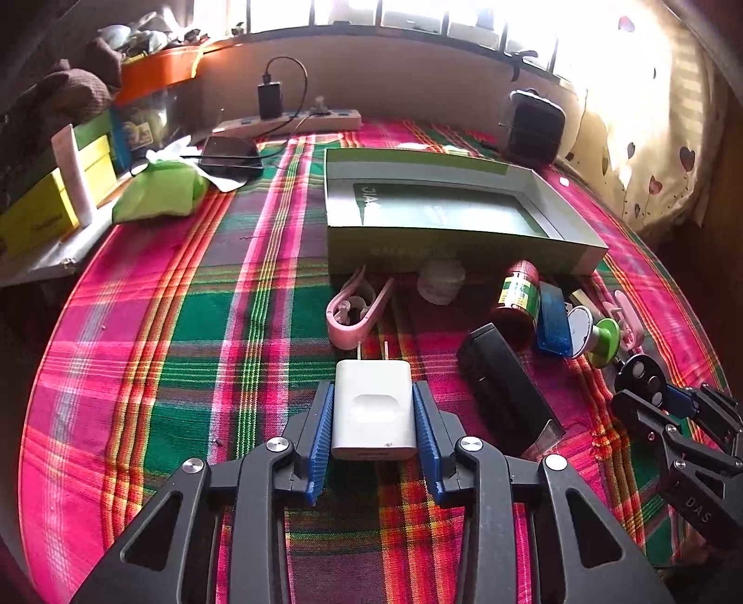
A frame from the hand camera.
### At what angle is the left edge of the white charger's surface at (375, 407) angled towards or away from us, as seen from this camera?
towards us by 2 deg

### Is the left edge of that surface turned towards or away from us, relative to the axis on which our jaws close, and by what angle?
0 deg

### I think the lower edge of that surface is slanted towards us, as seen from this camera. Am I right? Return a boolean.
true

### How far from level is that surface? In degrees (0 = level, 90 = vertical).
4 deg

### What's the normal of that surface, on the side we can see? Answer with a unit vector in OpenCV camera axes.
(0.02, -0.69, -0.72)

